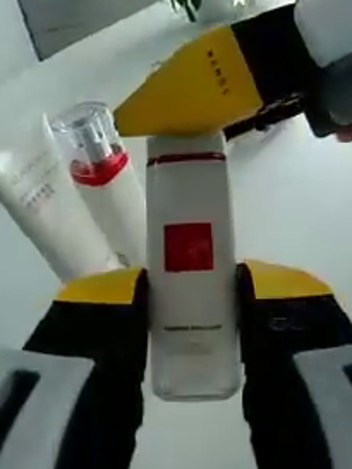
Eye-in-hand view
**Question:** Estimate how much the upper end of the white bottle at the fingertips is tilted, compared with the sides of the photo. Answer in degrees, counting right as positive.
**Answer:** -2

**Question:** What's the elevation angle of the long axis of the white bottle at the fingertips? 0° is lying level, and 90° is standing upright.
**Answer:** 43°

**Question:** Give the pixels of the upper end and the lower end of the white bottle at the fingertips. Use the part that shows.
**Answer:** column 186, row 134 and column 196, row 400

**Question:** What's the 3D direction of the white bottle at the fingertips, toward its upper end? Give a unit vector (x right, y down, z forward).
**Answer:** x=-0.03, y=-1.00, z=0.00

